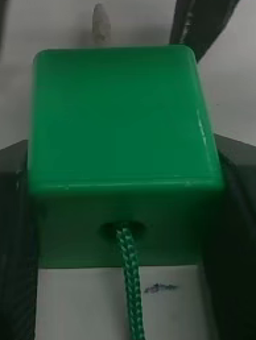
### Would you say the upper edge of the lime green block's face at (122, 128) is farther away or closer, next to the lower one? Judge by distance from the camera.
Farther away.

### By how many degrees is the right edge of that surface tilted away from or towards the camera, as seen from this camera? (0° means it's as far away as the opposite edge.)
Away by 1°.

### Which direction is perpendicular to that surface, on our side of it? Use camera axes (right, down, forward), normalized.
(0.02, -0.52, -0.85)

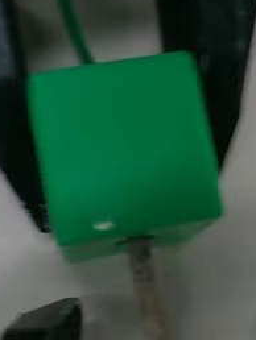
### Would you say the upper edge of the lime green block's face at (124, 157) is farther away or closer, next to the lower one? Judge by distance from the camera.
Farther away.

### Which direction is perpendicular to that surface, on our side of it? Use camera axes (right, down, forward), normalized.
(0.07, -0.22, -0.97)

